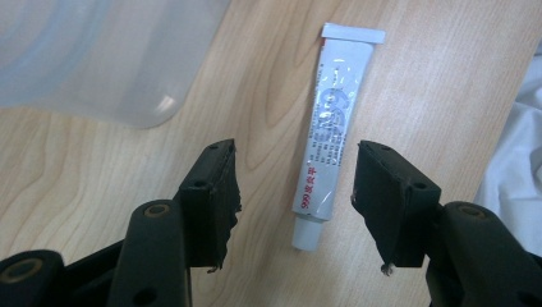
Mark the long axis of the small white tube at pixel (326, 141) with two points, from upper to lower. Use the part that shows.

(350, 26) and (303, 250)

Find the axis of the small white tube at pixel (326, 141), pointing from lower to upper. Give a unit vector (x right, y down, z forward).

[0.24, -0.96, 0.16]

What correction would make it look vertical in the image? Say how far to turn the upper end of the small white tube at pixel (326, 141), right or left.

turn it 12° left

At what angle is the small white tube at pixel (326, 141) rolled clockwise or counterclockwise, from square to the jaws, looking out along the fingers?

15° clockwise

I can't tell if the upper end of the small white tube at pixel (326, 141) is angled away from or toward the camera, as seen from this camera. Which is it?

away from the camera

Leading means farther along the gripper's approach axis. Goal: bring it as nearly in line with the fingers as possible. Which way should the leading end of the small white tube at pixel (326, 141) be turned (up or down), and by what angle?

turn it 63° down

